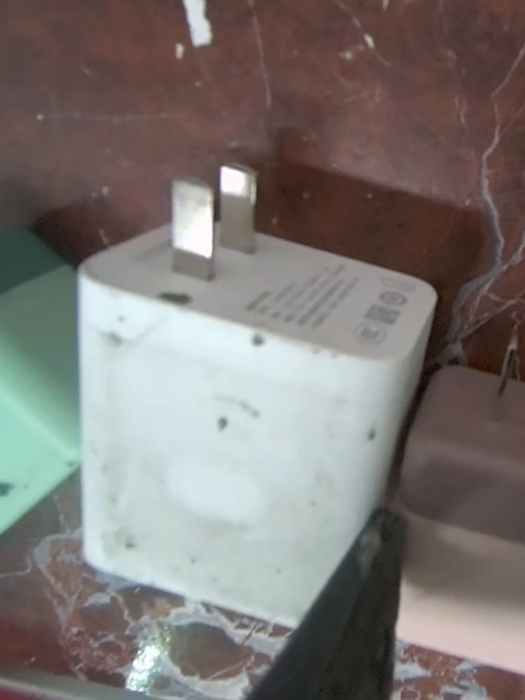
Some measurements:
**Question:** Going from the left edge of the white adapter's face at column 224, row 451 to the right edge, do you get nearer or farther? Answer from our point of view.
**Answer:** nearer

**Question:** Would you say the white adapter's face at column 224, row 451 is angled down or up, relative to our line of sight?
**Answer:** down

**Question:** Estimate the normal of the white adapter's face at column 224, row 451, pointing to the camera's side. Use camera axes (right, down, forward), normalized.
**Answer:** (-0.45, 0.47, -0.76)

